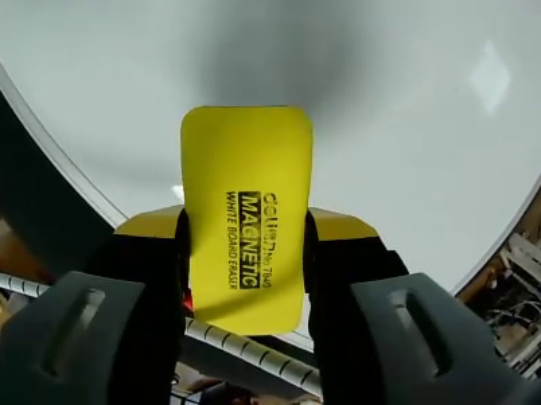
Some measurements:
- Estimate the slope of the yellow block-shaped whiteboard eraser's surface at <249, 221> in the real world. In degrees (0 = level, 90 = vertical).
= 6°
